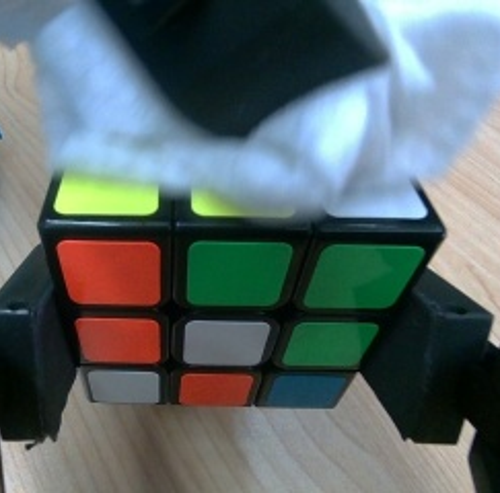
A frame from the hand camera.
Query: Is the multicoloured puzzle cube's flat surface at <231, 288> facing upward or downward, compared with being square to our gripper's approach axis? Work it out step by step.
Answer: Normal (right, down, forward): (0.11, 0.69, -0.72)
Fingers: (-0.18, -0.31, 0.93)
Result: downward
